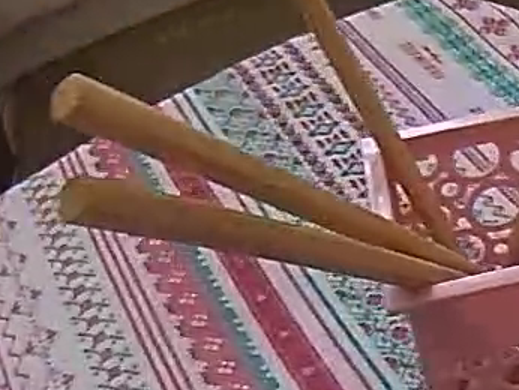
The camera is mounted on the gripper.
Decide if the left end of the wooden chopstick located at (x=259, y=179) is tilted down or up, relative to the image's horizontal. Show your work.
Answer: Ends: left (x=53, y=93); right (x=468, y=272)
Result: up
